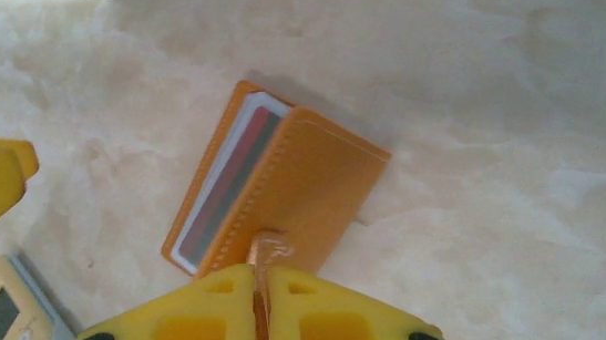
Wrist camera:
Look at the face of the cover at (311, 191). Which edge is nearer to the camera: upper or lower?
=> The upper edge
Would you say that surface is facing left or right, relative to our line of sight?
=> Right
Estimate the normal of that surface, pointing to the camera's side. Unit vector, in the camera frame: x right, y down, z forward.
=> [0.54, 0.40, -0.74]
